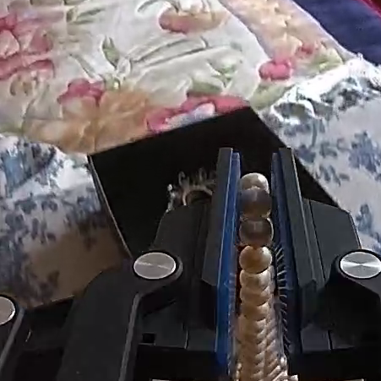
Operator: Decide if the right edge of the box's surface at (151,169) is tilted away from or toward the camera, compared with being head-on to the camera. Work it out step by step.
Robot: Normal (right, down, forward): x=0.37, y=0.43, z=-0.82
Result: Away from the camera
